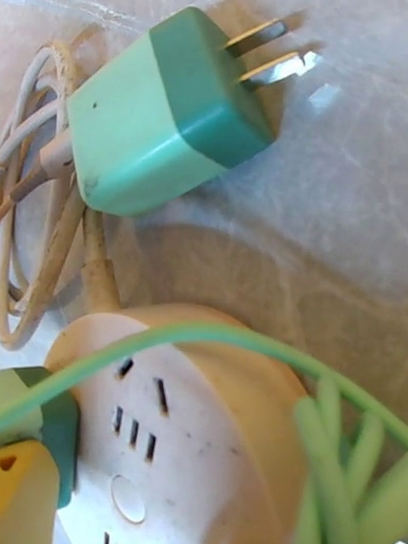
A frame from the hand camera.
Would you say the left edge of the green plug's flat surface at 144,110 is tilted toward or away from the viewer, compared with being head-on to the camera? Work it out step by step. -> Normal (right, down, forward): x=-0.54, y=-0.04, z=-0.84
Result: Away from the viewer
